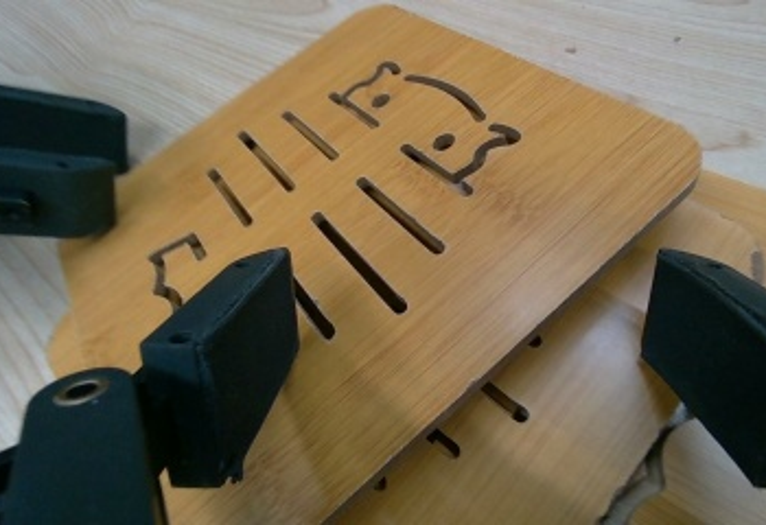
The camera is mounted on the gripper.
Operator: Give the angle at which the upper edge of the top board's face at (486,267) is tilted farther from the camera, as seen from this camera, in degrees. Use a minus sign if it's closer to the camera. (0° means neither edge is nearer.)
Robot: 32
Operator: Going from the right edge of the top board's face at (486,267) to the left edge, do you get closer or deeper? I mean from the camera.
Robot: deeper
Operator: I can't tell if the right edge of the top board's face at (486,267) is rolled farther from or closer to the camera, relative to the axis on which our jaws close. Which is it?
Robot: closer
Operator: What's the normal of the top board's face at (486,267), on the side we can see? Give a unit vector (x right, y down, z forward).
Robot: x=-0.33, y=-0.54, z=-0.77
